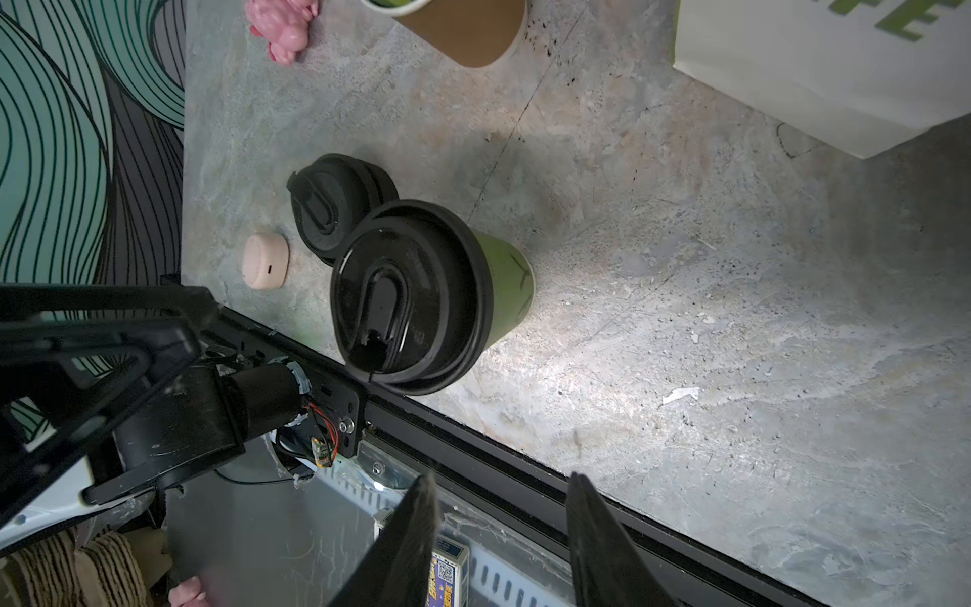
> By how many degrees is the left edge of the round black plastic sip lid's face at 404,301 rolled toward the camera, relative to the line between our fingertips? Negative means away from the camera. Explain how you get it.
Normal (right, down, forward): [-0.42, 0.05, -0.91]
Line between the fingertips: [1.00, 0.00, -0.03]
Result: -23
